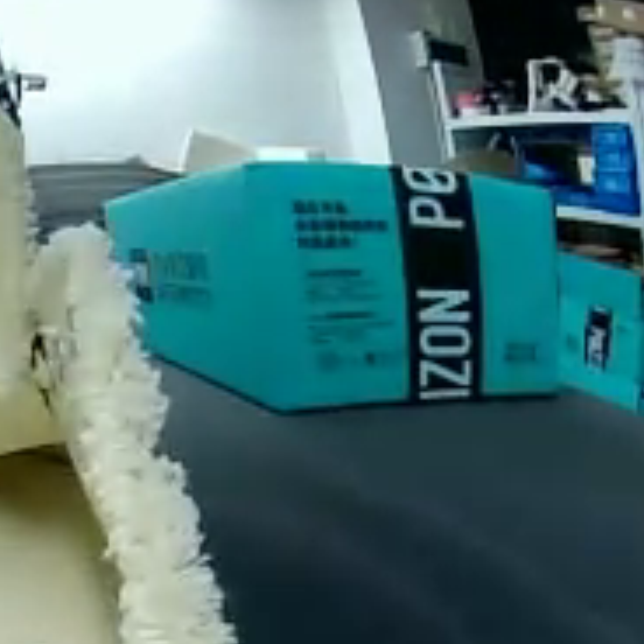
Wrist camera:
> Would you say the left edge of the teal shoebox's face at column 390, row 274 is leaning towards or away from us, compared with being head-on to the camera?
towards
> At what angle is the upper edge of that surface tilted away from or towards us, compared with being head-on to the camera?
towards by 4°
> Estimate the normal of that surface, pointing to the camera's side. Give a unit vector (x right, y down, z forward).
x=0.47, y=0.10, z=-0.87
